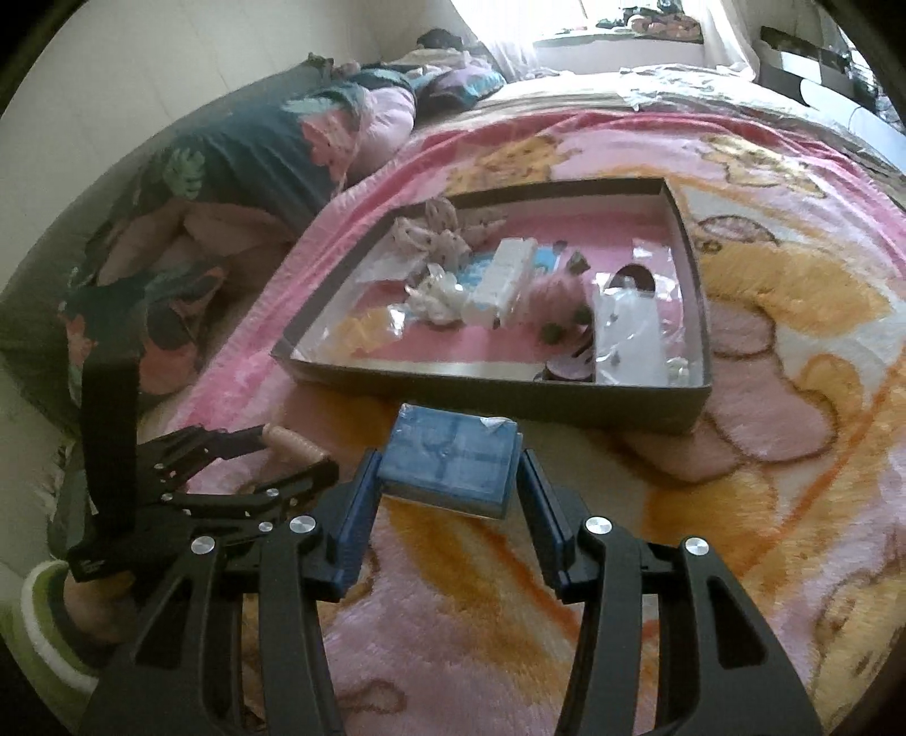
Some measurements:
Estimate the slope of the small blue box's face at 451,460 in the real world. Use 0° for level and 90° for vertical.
11 degrees
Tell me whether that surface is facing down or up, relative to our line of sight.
up
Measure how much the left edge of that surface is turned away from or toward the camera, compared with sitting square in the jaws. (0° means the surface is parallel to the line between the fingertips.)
13 degrees away from the camera
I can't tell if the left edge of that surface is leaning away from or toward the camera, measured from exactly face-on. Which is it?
away from the camera
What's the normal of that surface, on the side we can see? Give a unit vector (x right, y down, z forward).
x=-0.21, y=-0.52, z=-0.83
